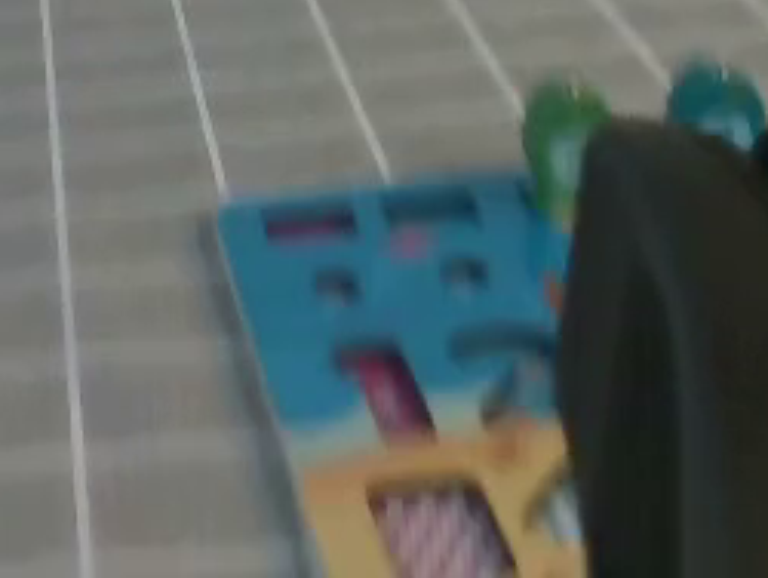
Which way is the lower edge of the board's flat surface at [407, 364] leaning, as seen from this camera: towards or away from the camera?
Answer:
Towards
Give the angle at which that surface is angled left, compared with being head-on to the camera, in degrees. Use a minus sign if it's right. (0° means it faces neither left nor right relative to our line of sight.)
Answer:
3
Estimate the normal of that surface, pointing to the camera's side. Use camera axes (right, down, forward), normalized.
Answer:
x=-0.03, y=-0.85, z=-0.52
